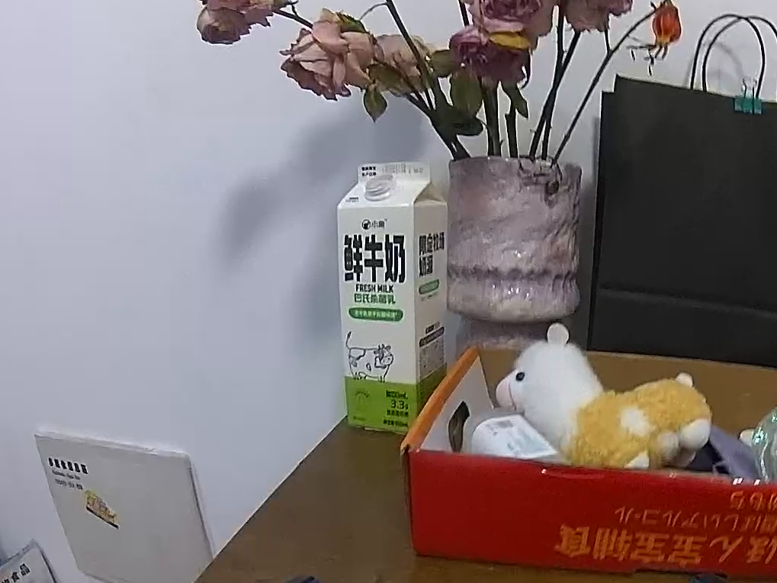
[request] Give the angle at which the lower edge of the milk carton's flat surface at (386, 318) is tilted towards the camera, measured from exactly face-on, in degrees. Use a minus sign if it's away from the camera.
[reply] -13
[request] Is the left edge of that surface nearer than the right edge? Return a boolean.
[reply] false
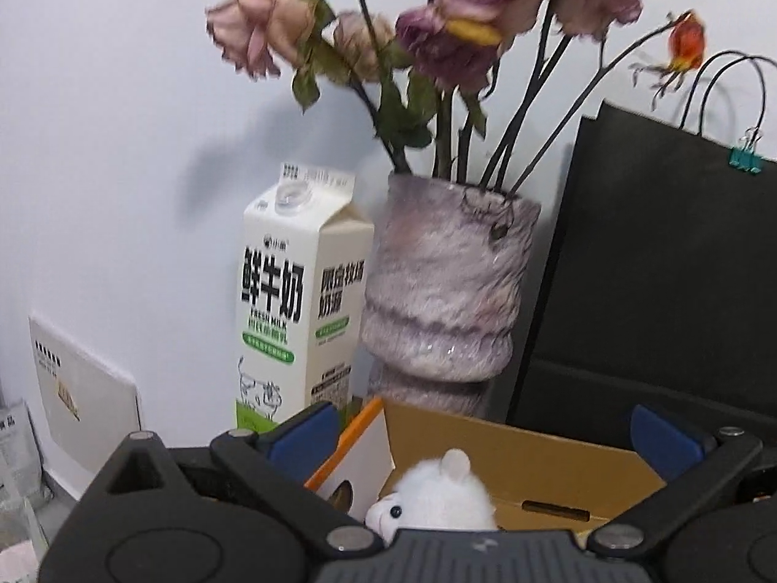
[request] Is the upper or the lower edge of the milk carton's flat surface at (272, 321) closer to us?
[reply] upper
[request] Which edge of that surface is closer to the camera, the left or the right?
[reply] right
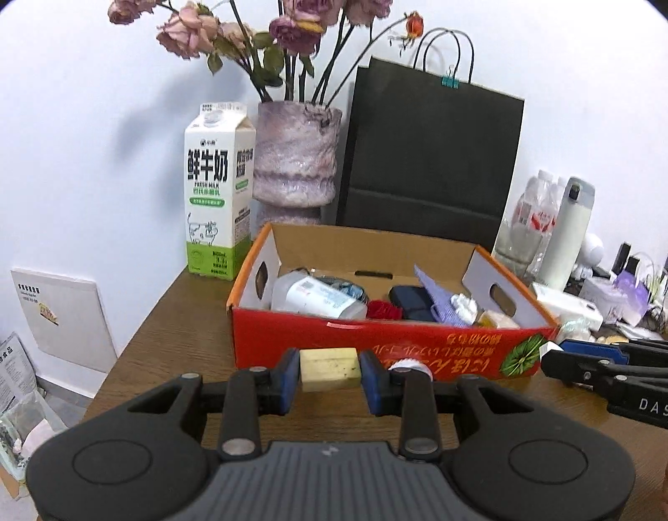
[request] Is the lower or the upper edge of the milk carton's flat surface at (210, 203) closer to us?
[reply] upper
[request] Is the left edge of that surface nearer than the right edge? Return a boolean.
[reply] false
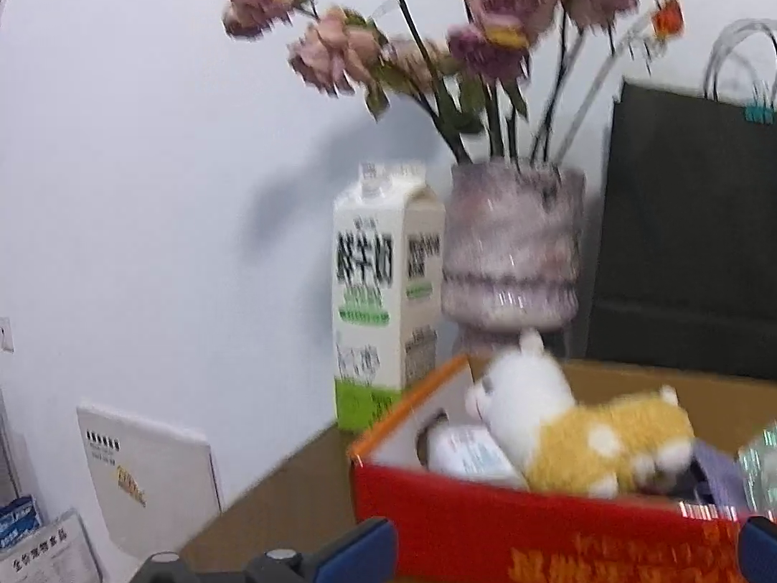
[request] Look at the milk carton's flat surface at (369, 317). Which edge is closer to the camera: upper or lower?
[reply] upper
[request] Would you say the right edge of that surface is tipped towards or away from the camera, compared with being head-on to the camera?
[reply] towards
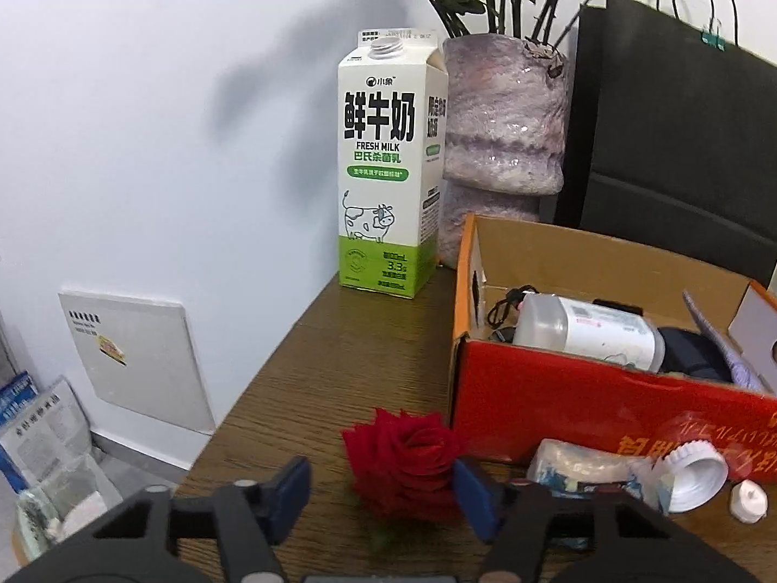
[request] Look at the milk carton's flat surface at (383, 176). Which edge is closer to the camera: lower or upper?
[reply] upper
